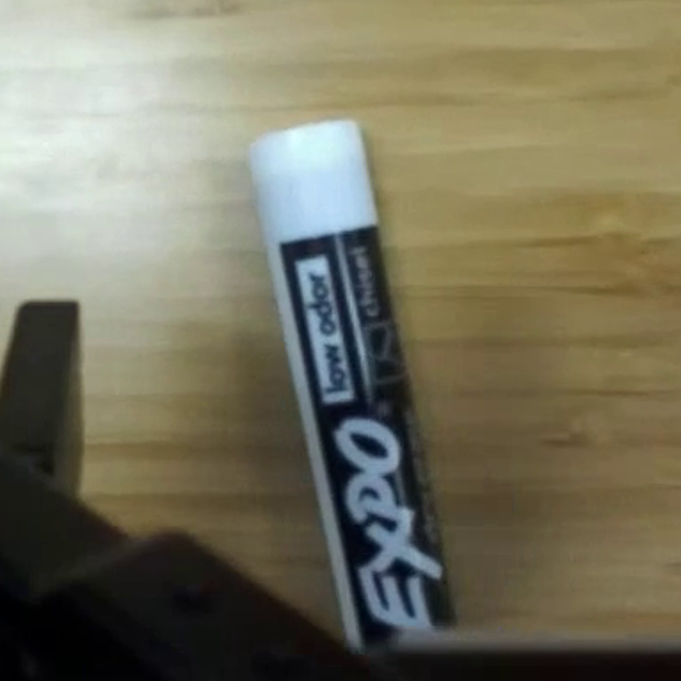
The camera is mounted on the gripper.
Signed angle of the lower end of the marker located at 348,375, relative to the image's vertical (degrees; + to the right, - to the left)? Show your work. Ends: lower 398,642; upper 301,126
Result: 11
